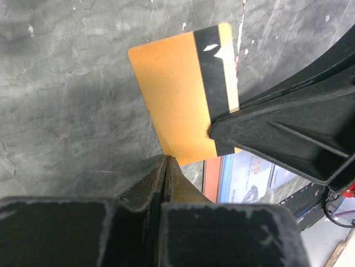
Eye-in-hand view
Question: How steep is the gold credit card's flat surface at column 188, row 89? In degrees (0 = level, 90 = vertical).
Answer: 35 degrees

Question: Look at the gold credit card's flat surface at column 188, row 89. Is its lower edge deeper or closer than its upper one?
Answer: deeper

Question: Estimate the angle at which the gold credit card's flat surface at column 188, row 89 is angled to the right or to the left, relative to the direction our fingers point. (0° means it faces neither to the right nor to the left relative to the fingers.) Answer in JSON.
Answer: {"direction": "right", "degrees": 1}

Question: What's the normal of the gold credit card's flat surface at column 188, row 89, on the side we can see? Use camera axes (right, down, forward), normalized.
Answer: x=0.01, y=0.59, z=-0.80

